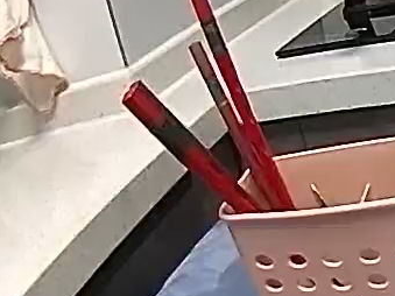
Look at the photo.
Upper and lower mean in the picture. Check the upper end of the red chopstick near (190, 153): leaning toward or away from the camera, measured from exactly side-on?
Toward
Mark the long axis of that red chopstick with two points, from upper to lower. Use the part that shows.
(127, 88) and (255, 217)
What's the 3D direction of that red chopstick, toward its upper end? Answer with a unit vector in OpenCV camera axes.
x=-0.64, y=-0.62, z=-0.47
